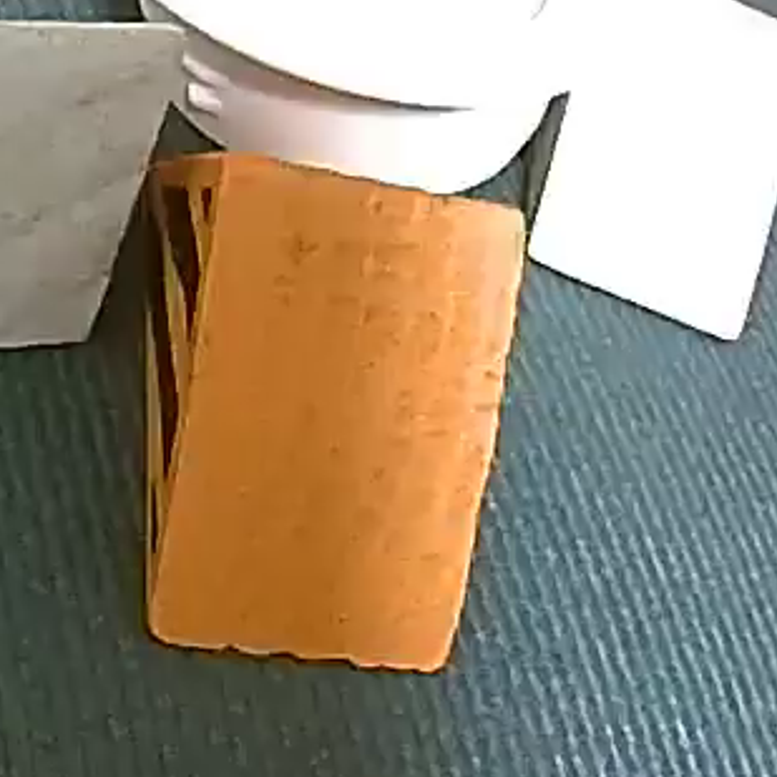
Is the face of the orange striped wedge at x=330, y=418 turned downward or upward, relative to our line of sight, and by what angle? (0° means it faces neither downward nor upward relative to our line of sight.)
7° downward
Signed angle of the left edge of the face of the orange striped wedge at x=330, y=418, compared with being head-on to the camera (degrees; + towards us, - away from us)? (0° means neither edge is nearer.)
19
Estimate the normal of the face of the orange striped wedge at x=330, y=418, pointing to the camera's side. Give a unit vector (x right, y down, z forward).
(0.36, 0.10, -0.93)
